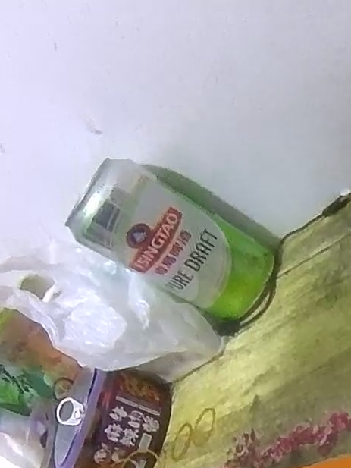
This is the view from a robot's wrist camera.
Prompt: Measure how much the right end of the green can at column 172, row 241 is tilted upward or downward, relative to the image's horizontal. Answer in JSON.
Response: {"direction": "down", "degrees": 35}

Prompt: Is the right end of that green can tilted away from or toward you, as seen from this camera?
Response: away

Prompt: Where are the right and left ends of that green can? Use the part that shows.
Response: column 257, row 303 and column 88, row 182

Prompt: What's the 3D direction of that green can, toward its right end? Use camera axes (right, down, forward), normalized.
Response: x=0.79, y=0.58, z=0.20

